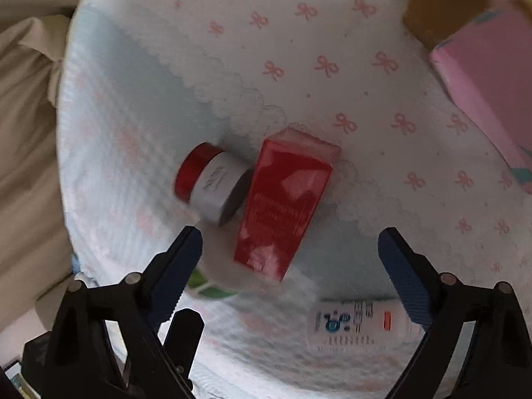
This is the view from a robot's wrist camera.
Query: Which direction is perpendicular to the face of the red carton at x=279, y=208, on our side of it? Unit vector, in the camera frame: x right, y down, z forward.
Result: (-0.30, 0.44, -0.85)
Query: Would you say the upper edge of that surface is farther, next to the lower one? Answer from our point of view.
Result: No
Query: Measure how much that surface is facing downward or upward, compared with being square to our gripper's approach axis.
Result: 3 deg down
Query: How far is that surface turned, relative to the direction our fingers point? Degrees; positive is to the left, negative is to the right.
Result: 12
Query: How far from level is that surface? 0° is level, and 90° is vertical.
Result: 5 deg
